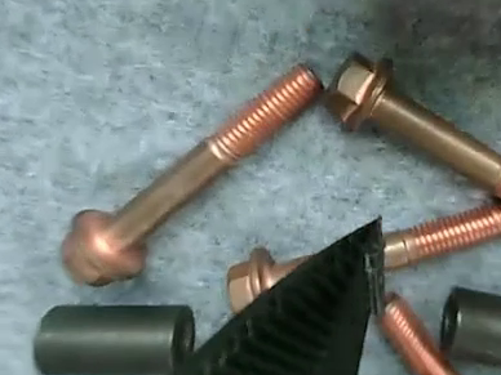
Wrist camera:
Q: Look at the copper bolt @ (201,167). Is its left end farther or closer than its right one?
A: farther
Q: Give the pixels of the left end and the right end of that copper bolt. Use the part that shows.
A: (71,276) and (313,73)
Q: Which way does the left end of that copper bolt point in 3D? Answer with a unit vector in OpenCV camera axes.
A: x=-0.72, y=0.63, z=0.28
